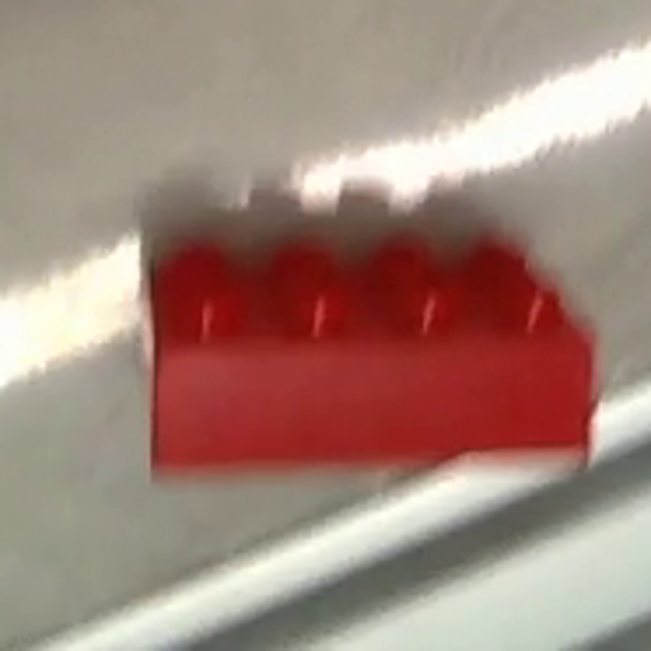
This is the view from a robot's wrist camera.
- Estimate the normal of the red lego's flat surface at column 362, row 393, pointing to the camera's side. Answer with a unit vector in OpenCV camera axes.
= (0.15, 0.39, -0.91)
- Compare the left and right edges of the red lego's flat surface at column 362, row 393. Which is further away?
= the right edge
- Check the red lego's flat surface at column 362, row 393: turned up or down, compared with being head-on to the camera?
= down
